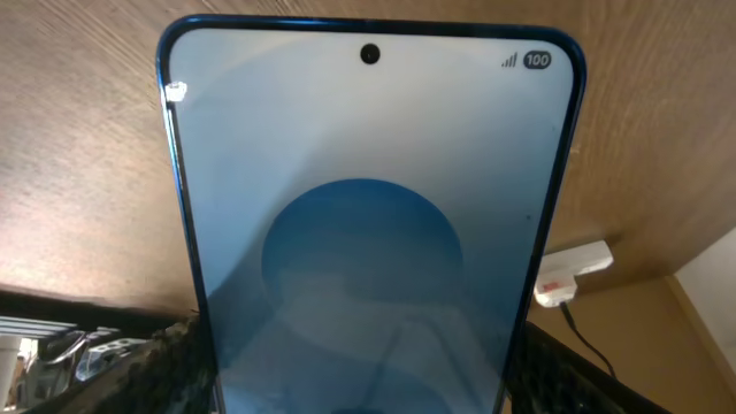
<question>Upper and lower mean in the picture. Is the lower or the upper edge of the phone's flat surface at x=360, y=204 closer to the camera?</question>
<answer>Upper</answer>
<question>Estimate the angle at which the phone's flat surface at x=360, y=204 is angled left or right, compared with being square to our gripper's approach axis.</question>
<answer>0 degrees</answer>
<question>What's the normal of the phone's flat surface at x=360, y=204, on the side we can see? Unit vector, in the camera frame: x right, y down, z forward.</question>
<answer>x=0.00, y=0.42, z=-0.91</answer>
